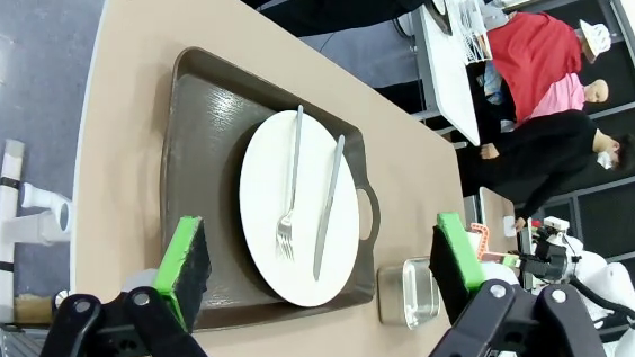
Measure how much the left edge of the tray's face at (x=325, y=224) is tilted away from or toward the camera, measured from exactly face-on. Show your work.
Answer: Normal (right, down, forward): x=0.76, y=-0.15, z=-0.63
Result: Toward by 51 deg
